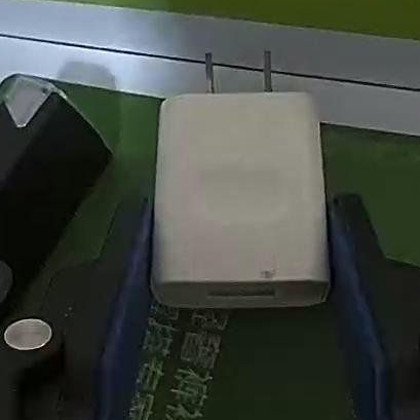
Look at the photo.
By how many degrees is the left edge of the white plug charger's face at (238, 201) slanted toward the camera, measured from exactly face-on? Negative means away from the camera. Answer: -5
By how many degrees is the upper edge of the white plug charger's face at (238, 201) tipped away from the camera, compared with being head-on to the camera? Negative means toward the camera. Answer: 19
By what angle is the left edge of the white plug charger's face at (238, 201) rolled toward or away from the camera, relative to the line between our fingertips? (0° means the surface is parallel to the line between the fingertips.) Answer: 5 degrees away
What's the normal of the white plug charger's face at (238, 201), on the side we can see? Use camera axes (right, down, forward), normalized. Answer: x=-0.12, y=-0.32, z=-0.94
